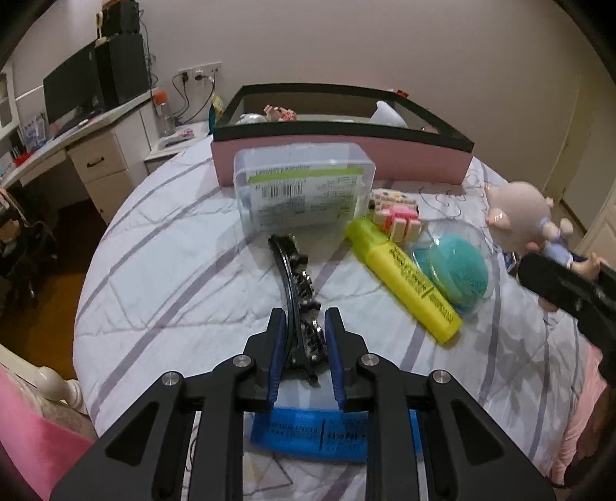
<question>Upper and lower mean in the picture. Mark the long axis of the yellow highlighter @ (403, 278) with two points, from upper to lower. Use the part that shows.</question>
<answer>(350, 222) and (452, 336)</answer>
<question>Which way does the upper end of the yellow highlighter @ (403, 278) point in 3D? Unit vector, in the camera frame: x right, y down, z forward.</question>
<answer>[-0.52, -0.67, 0.52]</answer>
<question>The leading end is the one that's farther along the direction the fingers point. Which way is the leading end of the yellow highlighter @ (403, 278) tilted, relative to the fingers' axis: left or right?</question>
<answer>left</answer>
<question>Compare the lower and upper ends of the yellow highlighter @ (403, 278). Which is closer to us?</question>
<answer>lower</answer>
